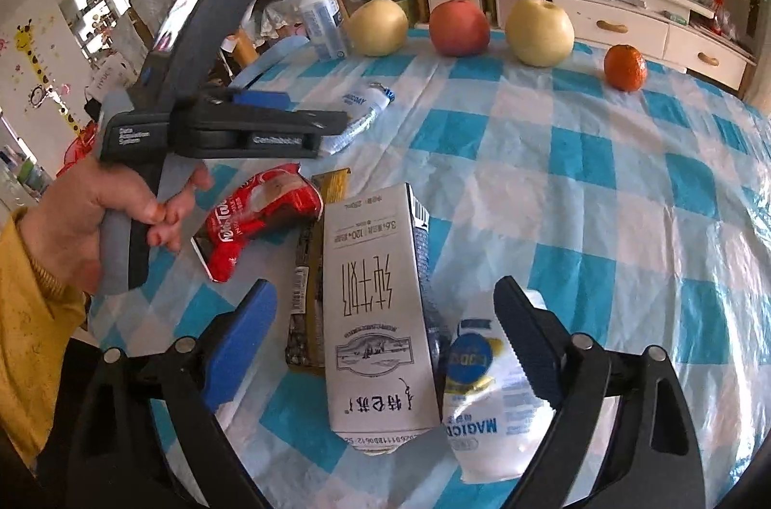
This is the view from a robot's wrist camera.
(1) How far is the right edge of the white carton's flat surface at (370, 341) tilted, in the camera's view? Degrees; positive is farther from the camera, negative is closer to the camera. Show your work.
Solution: Normal (right, down, forward): [-0.38, -0.31, -0.87]
Result: -25
